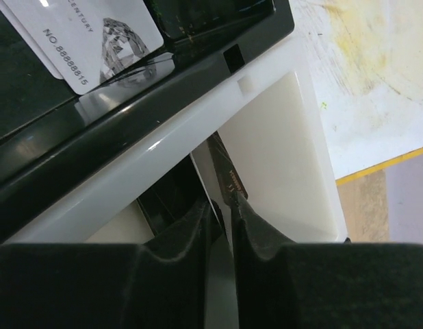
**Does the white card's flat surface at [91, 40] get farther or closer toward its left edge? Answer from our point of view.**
closer

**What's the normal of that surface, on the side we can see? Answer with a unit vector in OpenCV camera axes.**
x=0.59, y=0.18, z=-0.79

